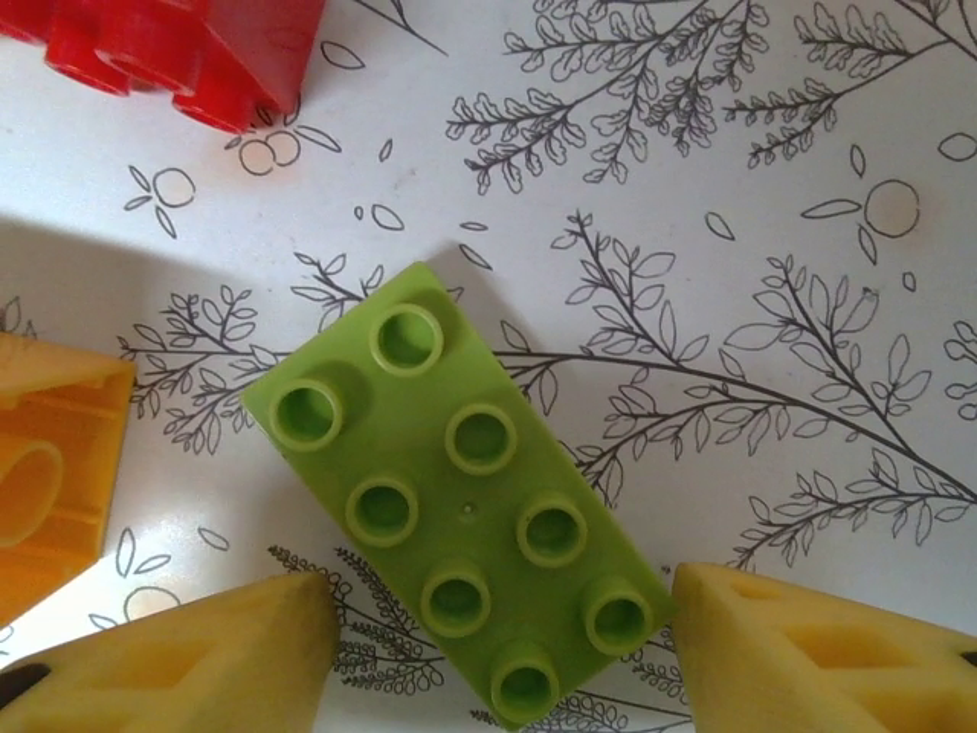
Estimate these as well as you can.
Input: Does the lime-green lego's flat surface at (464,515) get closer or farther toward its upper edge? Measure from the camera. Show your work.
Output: Normal (right, down, forward): x=0.08, y=0.11, z=-0.99
Result: closer
